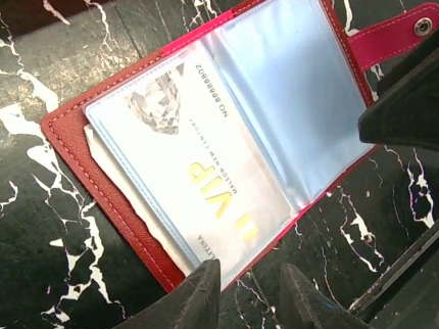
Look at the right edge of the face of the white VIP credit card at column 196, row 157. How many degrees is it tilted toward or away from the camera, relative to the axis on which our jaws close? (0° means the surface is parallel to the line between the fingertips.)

away from the camera by 33°

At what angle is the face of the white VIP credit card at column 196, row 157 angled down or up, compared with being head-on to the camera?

up by 6°

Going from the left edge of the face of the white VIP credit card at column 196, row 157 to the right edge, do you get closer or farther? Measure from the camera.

farther

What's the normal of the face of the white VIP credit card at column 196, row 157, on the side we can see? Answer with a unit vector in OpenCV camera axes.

[0.47, -0.08, -0.88]

